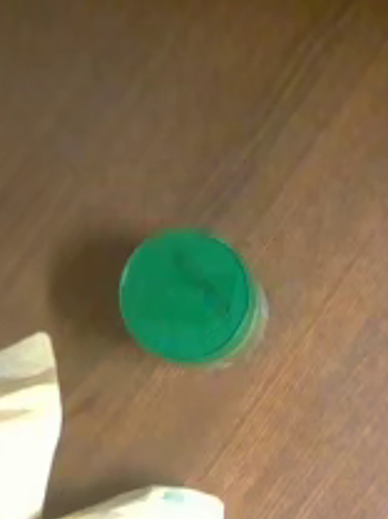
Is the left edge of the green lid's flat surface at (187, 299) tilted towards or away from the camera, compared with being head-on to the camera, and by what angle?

8 degrees away from the camera

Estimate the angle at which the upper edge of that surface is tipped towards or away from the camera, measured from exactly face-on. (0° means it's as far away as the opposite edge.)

6 degrees away from the camera

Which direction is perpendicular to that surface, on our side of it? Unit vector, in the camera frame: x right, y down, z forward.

x=-0.13, y=-0.14, z=-0.98

